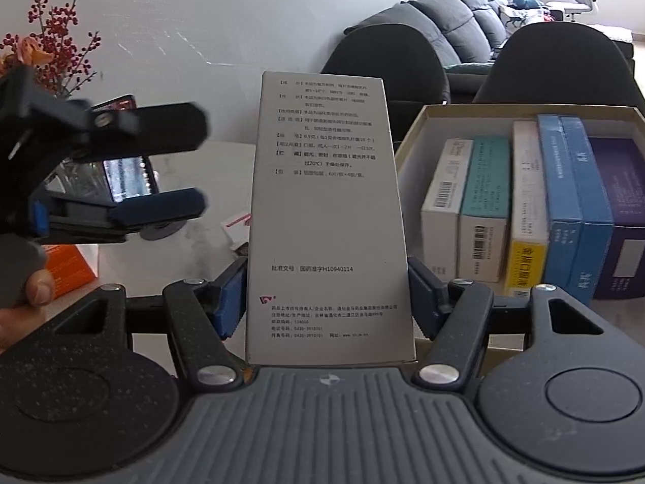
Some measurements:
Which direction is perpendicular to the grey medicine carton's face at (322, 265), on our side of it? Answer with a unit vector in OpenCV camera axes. [0.09, -0.31, -0.95]
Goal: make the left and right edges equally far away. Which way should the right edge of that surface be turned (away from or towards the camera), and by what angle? Turn it towards the camera by 5°.
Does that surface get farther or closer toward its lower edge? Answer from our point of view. Closer.
